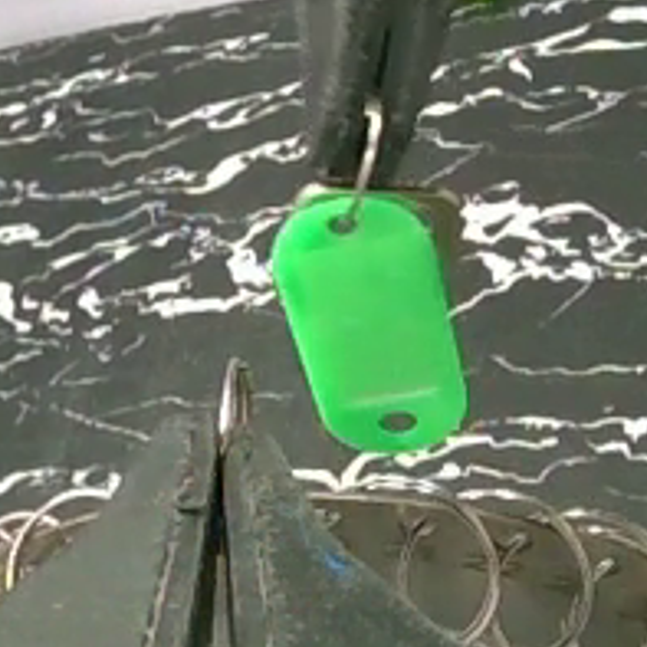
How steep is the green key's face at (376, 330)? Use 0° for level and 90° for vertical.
82°

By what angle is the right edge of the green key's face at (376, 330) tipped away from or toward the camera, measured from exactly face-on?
0°

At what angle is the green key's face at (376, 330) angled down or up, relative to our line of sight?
36° down

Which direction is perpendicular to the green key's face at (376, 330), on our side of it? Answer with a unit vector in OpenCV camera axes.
x=-0.04, y=0.58, z=-0.81

